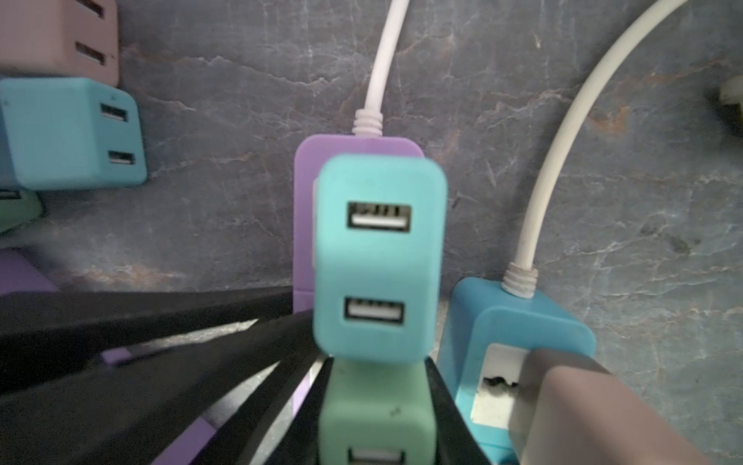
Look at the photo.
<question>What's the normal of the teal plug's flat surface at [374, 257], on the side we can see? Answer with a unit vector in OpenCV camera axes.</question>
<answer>(-0.10, 0.16, -0.98)</answer>
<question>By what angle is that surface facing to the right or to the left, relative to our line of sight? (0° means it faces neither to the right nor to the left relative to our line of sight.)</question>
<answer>5 deg left</answer>
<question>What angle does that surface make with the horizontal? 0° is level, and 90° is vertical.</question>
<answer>3 deg</answer>
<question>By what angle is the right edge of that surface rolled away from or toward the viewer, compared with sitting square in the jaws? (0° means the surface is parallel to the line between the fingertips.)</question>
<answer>6 deg toward</answer>
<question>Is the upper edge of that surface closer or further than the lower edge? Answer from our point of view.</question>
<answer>Closer</answer>
